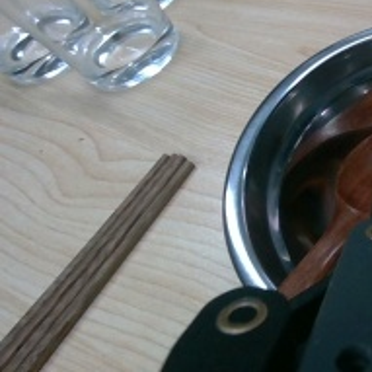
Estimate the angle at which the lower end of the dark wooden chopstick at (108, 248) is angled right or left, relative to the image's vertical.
Left by 39°
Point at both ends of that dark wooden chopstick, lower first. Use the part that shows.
(6, 370) and (182, 156)
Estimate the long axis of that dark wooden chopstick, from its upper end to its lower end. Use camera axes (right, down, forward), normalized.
[-0.56, 0.82, -0.14]
